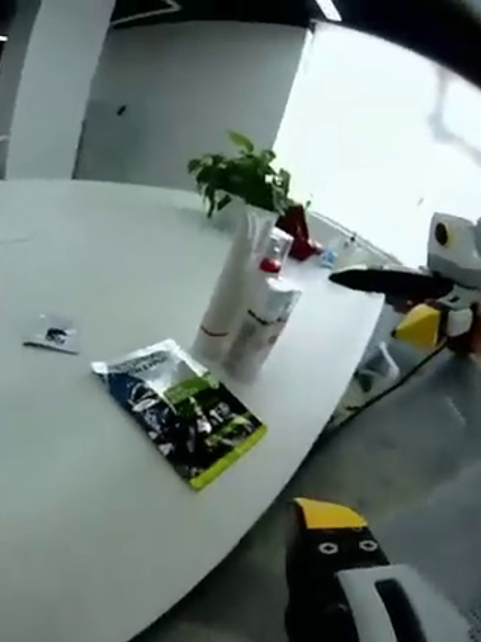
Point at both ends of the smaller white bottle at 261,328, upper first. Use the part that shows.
285,278 and 235,378
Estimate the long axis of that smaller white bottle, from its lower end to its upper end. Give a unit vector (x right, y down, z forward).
(0.41, -0.85, -0.33)
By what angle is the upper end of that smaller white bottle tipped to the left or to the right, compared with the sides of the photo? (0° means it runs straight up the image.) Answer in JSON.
{"direction": "right", "degrees": 27}
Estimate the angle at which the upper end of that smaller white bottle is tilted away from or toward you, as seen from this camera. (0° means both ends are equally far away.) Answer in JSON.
{"direction": "toward", "degrees": 20}
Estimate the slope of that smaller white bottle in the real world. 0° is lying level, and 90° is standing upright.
84°
